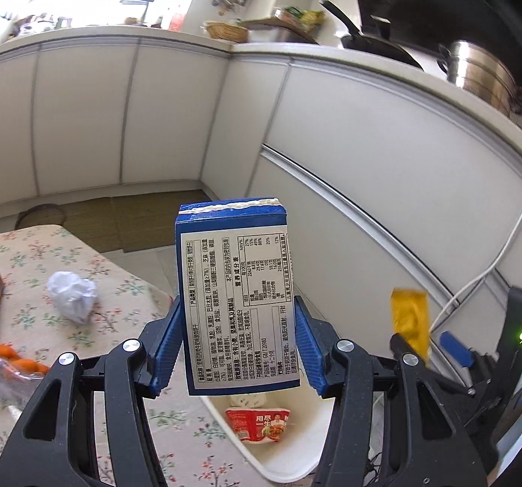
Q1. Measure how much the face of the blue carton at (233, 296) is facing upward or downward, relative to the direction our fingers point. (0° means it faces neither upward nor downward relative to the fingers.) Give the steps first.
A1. Normal (right, down, forward): [0.21, -0.10, -0.97]
Fingers: [-0.10, -0.26, 0.96]
Result: 21° up

